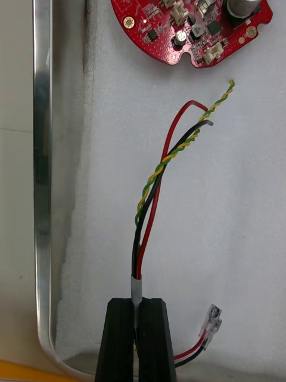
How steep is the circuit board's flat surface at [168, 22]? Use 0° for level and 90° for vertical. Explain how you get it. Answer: Normal (right, down, forward): [0.01, 0.16, -0.99]
Up: [-0.11, 0.17, -0.98]
Result: 7°
